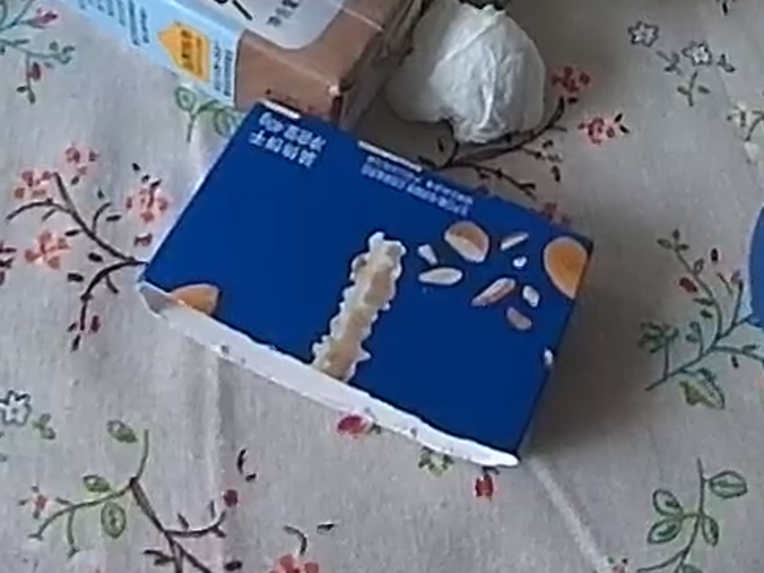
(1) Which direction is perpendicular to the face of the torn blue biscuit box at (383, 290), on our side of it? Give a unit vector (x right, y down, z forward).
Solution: x=0.12, y=-0.38, z=-0.92
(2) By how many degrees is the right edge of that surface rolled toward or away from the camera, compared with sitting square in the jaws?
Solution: Away by 4°.
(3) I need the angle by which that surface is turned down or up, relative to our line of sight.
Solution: Up by 23°.
